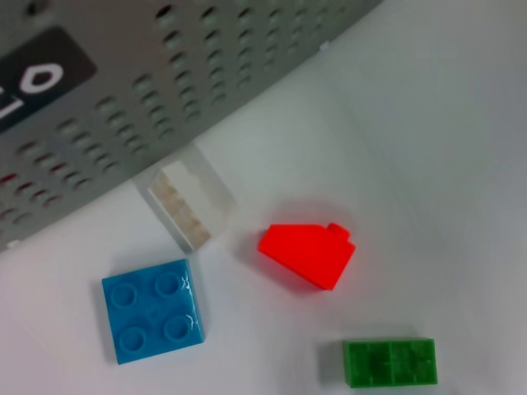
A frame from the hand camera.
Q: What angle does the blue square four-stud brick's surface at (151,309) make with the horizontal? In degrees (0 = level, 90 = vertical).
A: 1°
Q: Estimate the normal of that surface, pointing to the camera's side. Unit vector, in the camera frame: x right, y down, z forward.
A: (0.05, -0.17, -0.98)
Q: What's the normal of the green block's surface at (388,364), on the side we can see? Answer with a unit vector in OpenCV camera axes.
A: (-0.04, -0.26, -0.96)
